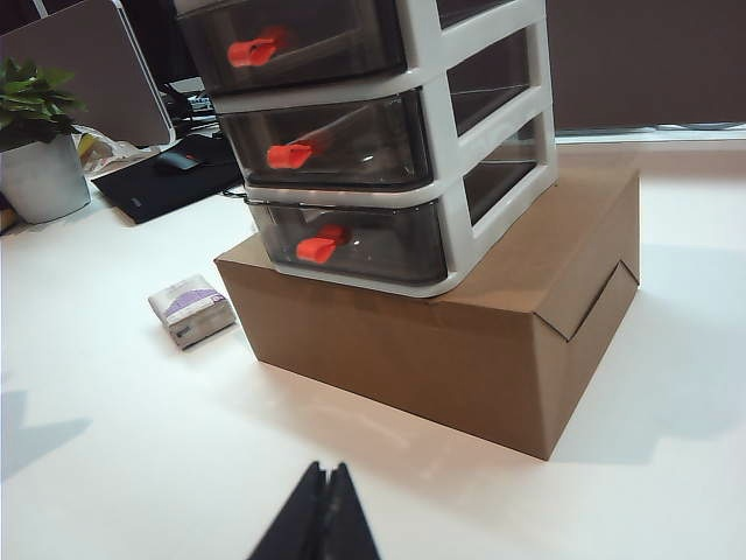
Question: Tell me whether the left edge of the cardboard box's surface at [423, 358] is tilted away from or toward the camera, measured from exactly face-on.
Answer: Away

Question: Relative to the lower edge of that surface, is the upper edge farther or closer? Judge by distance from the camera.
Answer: Closer

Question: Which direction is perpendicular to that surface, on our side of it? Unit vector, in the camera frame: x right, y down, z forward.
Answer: x=-0.59, y=0.50, z=-0.64

